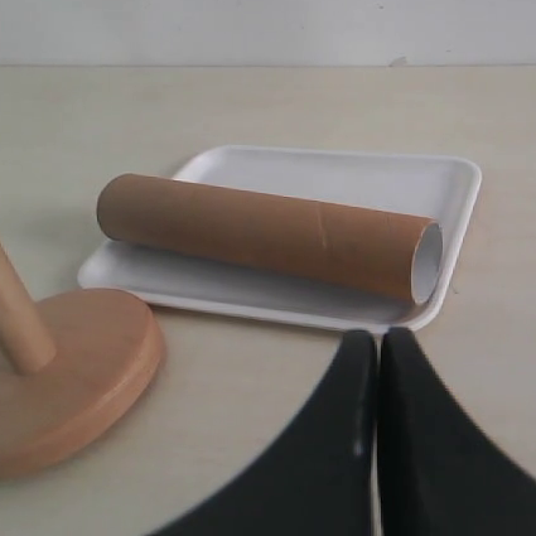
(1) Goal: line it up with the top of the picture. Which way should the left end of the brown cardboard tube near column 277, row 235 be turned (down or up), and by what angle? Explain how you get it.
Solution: Ends: left column 98, row 200; right column 439, row 267
Result: turn it down by 11 degrees
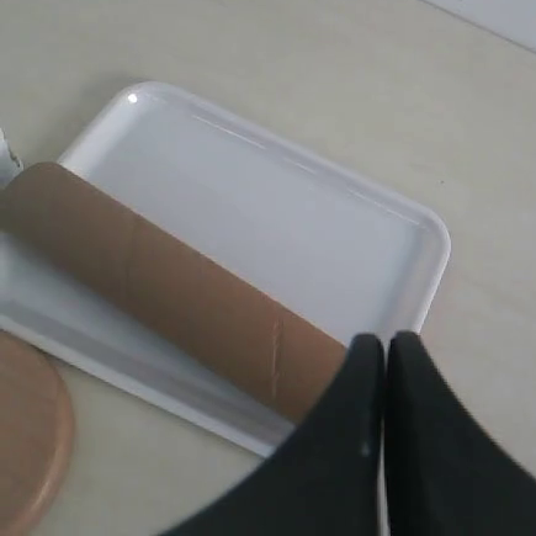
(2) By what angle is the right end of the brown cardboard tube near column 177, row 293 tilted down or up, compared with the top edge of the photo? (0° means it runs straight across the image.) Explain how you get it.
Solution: Ends: right column 322, row 392; left column 11, row 180
Result: down by 34 degrees
